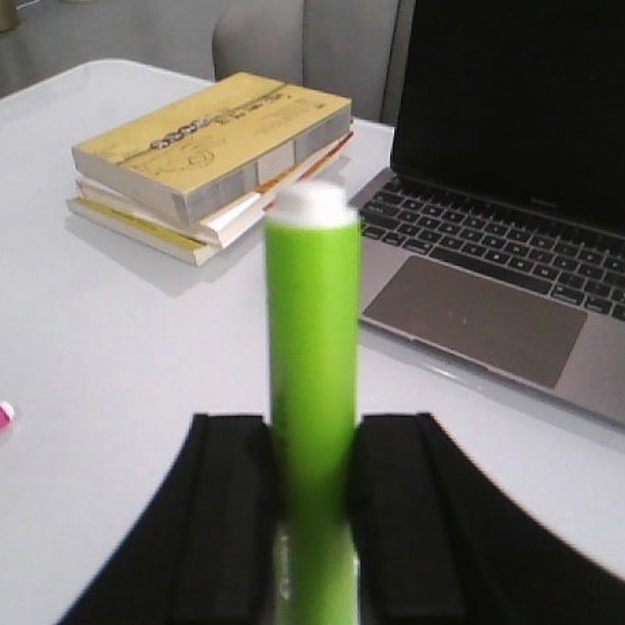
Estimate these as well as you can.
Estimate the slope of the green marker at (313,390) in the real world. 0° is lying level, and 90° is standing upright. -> 69°
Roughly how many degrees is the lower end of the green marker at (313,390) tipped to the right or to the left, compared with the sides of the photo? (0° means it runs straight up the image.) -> to the right by 1°
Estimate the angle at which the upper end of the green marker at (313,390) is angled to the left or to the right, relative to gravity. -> to the right by 2°
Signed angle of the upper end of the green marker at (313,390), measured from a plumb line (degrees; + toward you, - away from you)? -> -21
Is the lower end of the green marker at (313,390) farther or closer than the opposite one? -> farther
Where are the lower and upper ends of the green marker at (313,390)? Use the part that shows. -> (315,624) and (311,181)
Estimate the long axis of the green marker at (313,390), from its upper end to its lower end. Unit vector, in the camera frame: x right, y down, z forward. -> [0.01, 0.93, 0.37]
